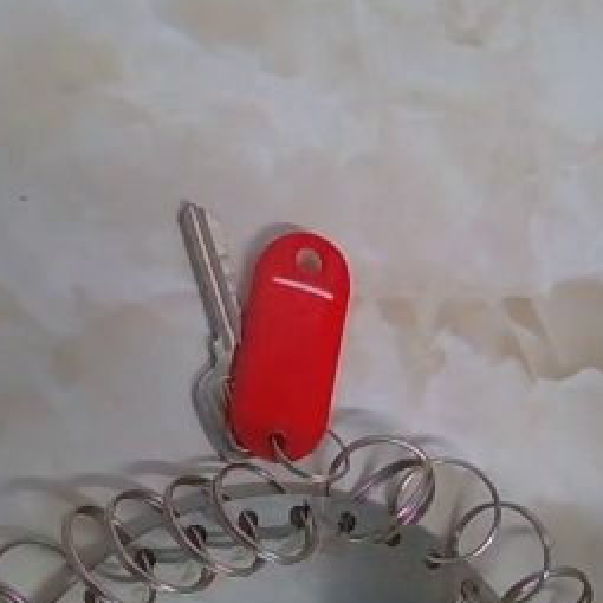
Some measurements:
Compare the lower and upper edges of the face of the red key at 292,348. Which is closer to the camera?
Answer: Lower
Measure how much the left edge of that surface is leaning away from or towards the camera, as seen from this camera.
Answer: Towards by 26 deg
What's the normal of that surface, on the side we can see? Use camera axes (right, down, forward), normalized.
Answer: x=0.44, y=-0.24, z=-0.86
